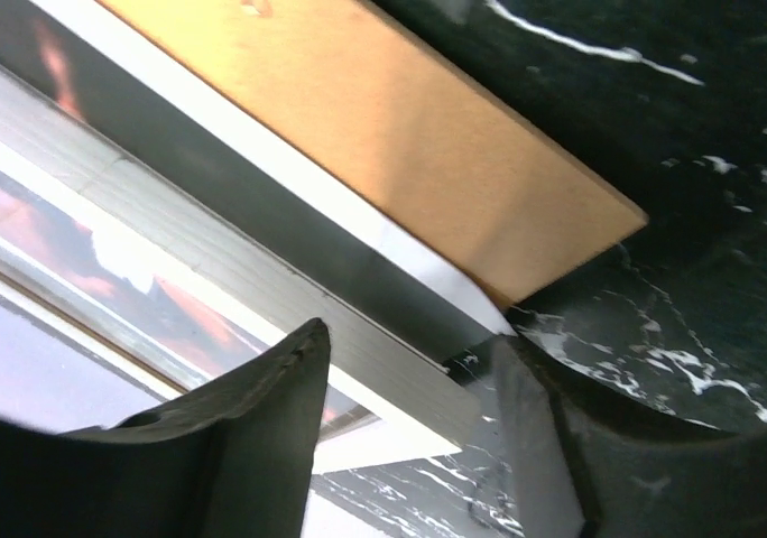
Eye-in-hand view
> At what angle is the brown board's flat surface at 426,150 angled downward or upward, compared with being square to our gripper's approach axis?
0°
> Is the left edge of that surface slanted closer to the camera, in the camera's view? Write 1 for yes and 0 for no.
0
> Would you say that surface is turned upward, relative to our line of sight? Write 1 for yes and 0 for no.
0
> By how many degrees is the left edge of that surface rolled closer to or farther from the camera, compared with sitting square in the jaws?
Farther from the camera by 22°
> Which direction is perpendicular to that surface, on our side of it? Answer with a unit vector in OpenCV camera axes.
x=-0.42, y=0.70, z=-0.57
